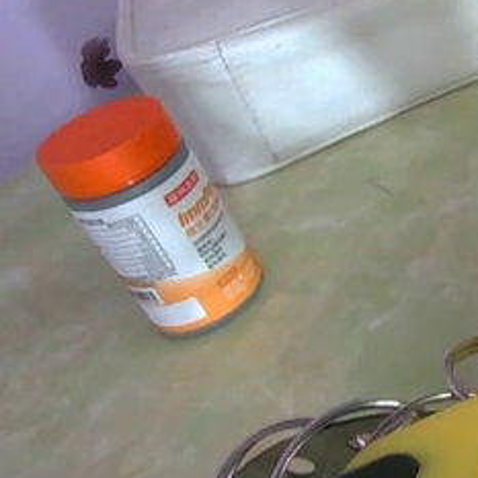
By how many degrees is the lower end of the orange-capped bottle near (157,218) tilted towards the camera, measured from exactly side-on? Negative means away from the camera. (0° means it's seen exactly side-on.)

-26

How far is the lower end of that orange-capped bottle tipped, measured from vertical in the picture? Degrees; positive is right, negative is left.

35

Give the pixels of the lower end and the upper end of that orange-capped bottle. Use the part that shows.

(227,318) and (83,114)

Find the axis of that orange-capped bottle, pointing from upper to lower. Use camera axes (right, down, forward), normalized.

x=0.46, y=0.75, z=0.48

